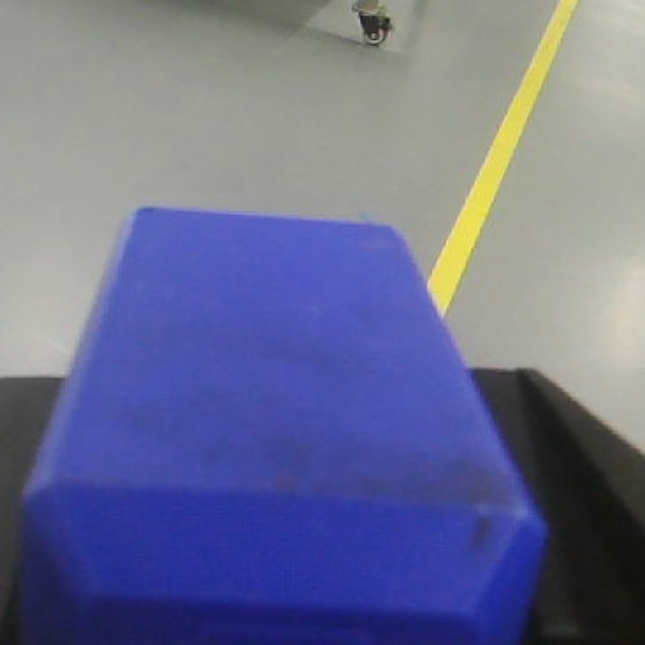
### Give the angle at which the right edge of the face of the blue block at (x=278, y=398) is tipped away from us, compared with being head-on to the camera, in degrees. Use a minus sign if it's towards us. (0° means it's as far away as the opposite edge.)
7

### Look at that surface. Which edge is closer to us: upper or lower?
lower

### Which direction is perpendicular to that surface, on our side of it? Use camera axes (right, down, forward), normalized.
x=0.10, y=-0.84, z=-0.53

